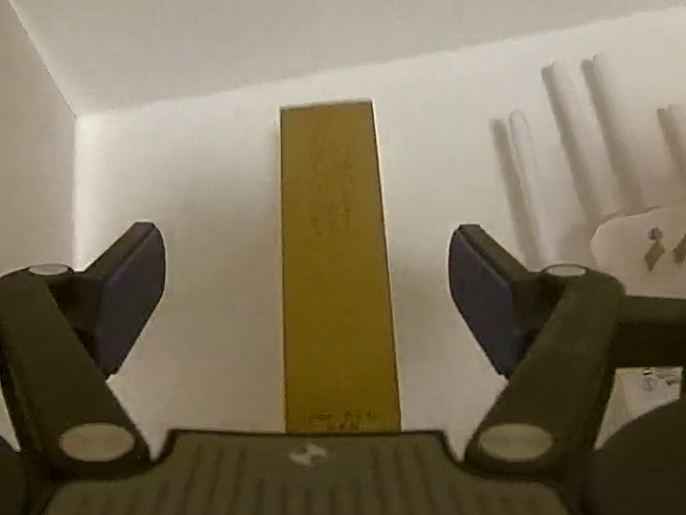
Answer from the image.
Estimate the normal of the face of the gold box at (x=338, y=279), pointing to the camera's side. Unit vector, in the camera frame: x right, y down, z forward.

(-0.06, -0.40, -0.92)

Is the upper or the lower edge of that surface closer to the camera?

Lower

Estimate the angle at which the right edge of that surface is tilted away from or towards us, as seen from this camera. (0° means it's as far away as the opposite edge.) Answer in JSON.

{"direction": "towards", "degrees": 4}

